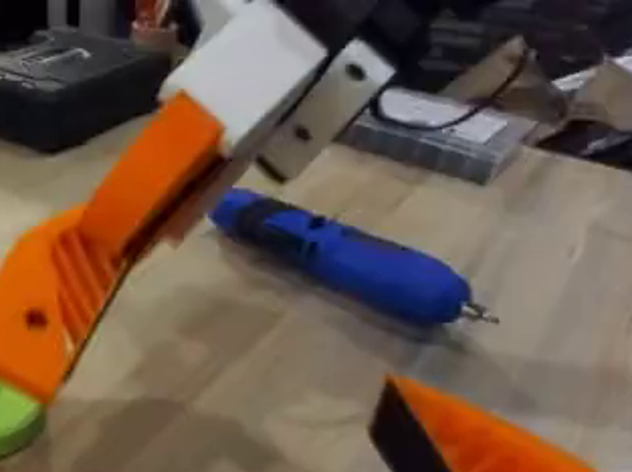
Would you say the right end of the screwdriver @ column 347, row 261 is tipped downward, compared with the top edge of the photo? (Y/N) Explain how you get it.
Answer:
Ends: right column 495, row 325; left column 215, row 203
Result: Y
